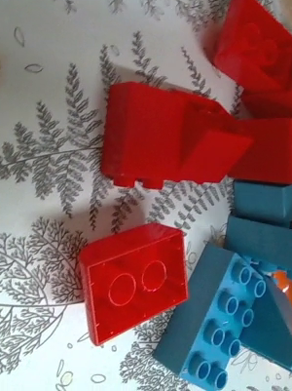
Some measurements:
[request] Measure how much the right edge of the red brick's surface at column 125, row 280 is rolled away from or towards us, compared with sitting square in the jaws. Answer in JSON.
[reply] {"direction": "away", "degrees": 37}
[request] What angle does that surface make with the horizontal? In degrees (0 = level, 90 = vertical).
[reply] 4 degrees
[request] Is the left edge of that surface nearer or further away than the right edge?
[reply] nearer
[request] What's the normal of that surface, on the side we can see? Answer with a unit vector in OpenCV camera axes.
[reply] (0.64, 0.06, -0.77)
